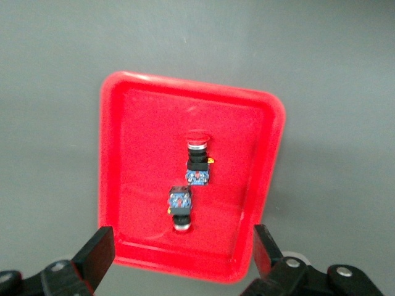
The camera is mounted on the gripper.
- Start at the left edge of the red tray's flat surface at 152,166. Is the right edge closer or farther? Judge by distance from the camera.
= closer
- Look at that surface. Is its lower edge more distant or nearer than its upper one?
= more distant
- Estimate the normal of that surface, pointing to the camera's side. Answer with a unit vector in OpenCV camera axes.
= [-0.09, 0.28, -0.96]
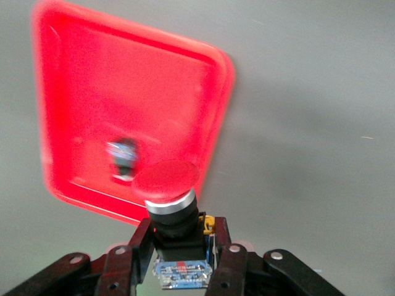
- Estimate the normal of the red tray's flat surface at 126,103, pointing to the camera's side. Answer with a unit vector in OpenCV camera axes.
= [-0.17, 0.45, -0.88]
